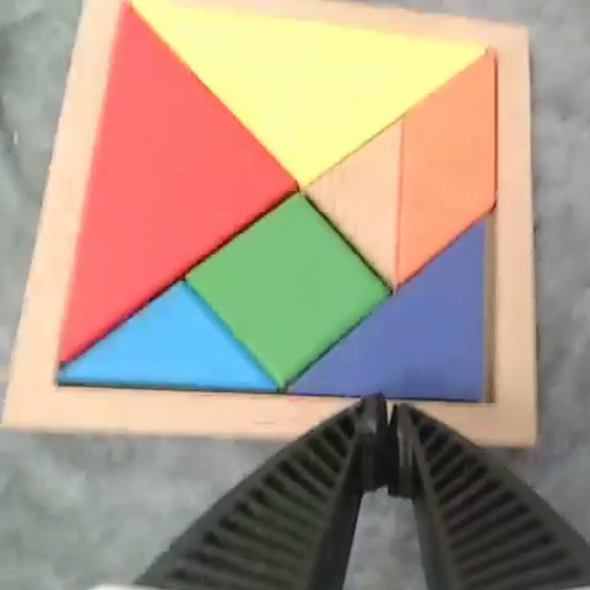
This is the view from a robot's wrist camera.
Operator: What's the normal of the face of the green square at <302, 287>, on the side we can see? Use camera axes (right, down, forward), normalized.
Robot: x=-0.02, y=-0.25, z=-0.97
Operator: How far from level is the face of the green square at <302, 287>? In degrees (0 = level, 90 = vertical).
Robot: 0°
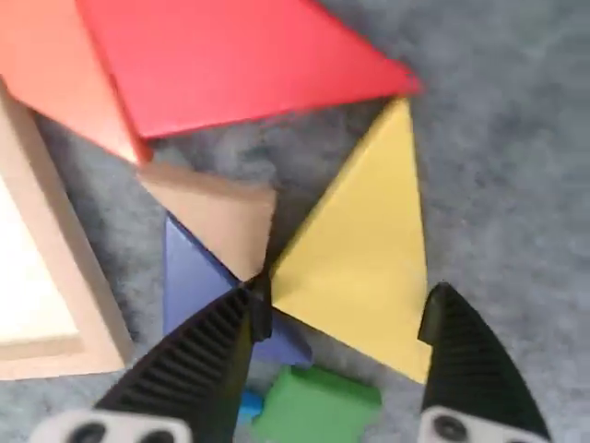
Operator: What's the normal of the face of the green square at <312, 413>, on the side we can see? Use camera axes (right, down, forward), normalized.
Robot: x=-0.07, y=0.48, z=-0.88
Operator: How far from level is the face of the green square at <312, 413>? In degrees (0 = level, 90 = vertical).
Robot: 1°
